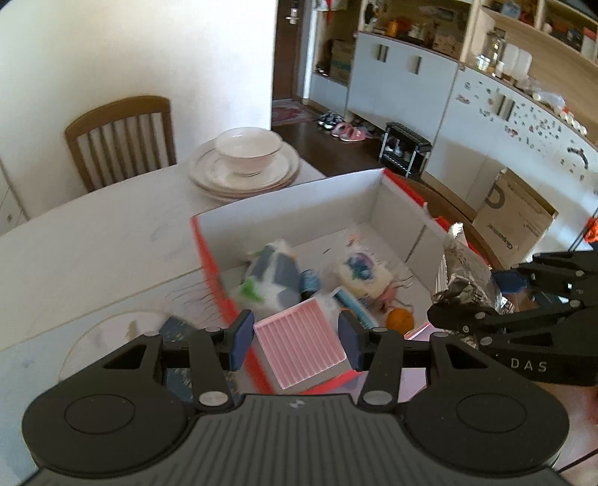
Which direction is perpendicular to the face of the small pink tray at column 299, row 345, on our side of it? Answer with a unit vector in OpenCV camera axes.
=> [0.05, -0.44, -0.90]
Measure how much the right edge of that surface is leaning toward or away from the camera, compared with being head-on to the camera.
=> away from the camera by 3 degrees
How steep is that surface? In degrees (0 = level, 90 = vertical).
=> 17 degrees
